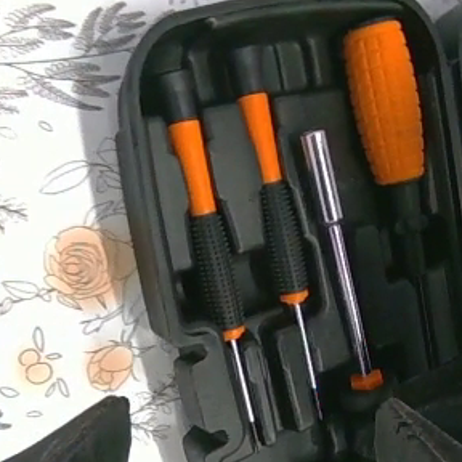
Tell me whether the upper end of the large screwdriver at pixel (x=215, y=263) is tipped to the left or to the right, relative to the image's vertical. left
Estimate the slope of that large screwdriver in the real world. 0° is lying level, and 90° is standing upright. 1 degree
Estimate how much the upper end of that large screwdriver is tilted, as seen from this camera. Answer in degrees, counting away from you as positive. -6
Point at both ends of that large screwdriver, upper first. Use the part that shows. (x=172, y=71) and (x=255, y=442)
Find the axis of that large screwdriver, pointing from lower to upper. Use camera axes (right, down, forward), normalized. [-0.21, -0.98, -0.05]
